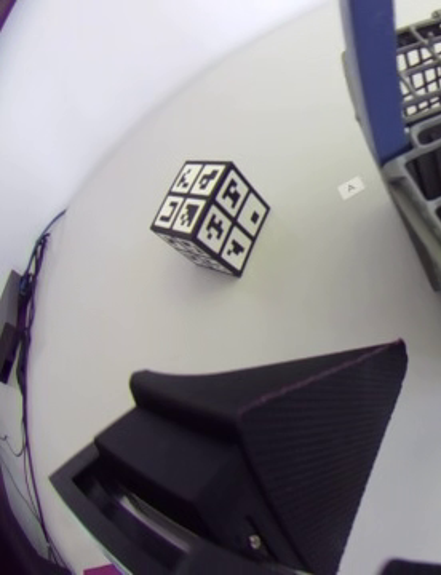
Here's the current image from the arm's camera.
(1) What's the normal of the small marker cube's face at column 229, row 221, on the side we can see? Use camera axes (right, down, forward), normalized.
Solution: x=0.65, y=0.19, z=-0.73
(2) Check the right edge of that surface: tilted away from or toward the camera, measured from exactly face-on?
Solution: Away from the camera
